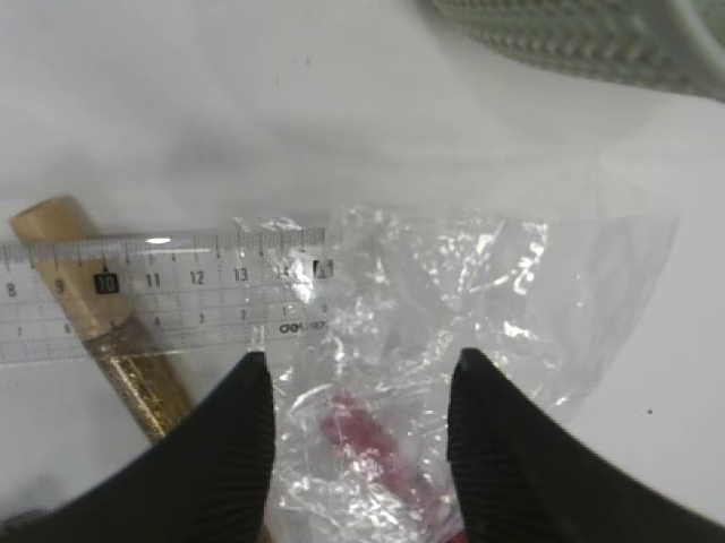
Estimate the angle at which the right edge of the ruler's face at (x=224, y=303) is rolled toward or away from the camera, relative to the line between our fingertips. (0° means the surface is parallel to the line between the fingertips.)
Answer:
4 deg away
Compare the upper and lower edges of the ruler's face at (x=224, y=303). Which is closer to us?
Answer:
upper
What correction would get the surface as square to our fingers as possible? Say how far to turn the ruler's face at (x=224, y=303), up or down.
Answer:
turn it 7 deg down
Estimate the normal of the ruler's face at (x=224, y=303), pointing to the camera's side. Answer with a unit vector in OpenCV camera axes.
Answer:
[0.09, 0.34, -0.94]
